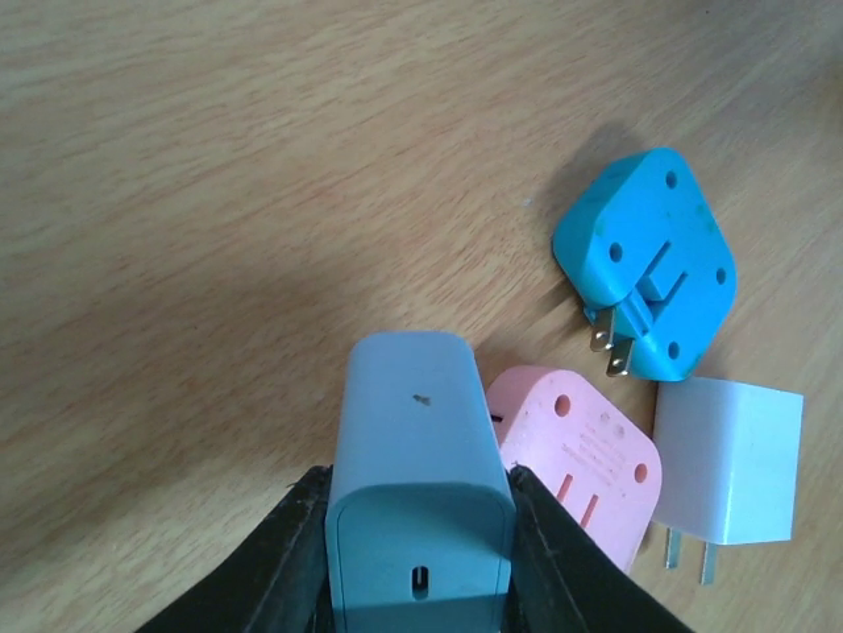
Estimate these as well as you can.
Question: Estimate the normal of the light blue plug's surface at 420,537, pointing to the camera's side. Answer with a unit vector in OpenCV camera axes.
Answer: [0.11, 0.36, -0.93]

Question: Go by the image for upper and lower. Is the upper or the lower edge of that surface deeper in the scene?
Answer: The lower edge

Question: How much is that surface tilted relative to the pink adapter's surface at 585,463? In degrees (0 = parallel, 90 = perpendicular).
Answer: 30°

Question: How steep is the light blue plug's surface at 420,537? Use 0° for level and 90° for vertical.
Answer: 31°

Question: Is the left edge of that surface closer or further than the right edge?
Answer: Closer

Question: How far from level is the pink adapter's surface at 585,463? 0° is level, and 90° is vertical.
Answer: 0°

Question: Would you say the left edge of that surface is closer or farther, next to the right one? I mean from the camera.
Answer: Closer

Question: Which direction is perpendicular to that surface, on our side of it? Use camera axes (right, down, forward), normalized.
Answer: [0.50, 0.01, -0.87]

